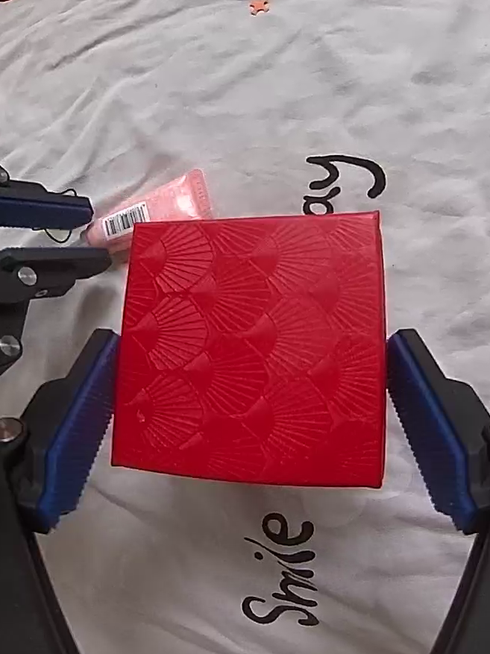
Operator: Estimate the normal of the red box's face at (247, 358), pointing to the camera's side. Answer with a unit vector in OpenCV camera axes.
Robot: x=-0.23, y=-0.21, z=-0.95
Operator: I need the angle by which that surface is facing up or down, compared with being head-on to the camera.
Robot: 9° up
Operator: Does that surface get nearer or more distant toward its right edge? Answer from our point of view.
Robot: nearer
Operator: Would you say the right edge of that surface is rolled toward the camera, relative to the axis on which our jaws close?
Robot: yes
